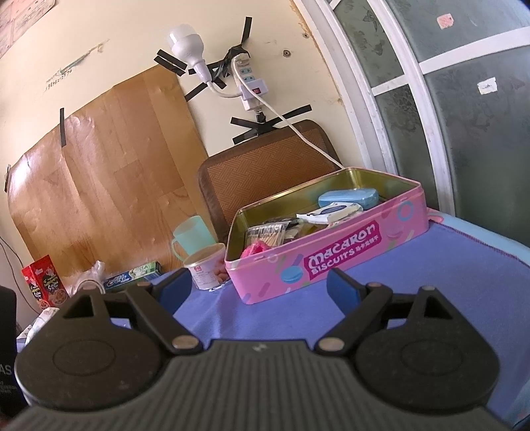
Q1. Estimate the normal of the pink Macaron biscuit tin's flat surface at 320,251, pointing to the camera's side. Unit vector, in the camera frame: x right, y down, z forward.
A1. [0.04, 0.27, -0.96]

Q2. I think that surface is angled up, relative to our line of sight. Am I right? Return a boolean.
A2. false

